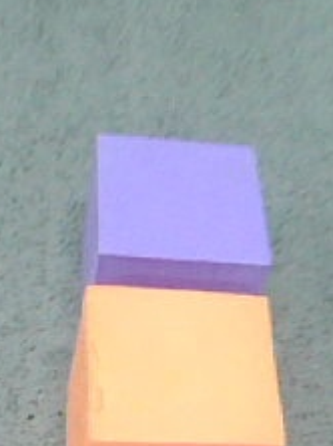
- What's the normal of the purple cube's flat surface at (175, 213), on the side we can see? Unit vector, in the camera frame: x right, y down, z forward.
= [0.15, -0.69, -0.71]
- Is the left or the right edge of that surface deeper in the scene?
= Right
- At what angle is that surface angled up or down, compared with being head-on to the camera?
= 45 deg up
